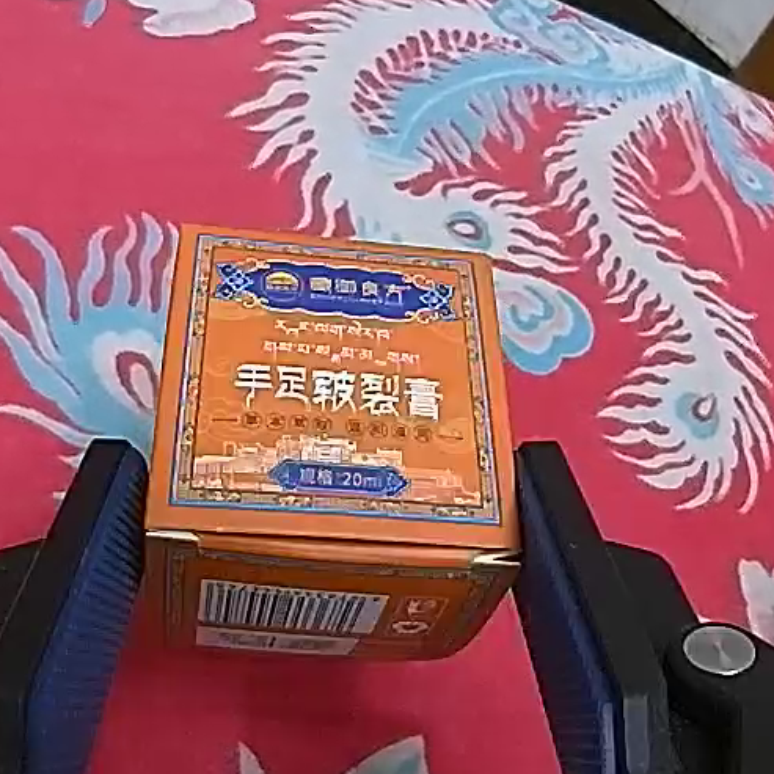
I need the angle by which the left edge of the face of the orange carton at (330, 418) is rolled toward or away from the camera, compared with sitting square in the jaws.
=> 7° toward the camera.
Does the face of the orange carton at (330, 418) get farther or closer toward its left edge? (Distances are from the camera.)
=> Closer.
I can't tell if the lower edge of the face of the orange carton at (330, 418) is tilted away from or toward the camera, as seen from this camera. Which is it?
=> Toward the camera.
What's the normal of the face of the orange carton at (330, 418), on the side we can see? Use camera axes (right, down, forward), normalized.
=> [0.19, -0.51, -0.84]
